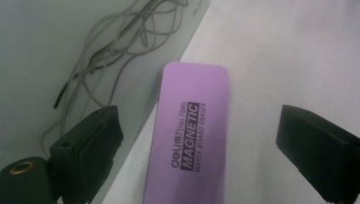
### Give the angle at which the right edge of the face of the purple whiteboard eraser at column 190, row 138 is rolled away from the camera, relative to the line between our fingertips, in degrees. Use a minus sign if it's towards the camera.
1

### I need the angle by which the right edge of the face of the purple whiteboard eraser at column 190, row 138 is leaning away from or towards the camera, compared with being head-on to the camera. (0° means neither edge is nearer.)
away from the camera by 4 degrees

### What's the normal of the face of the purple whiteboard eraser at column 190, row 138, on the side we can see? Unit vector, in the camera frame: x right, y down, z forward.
x=0.01, y=-0.29, z=-0.96

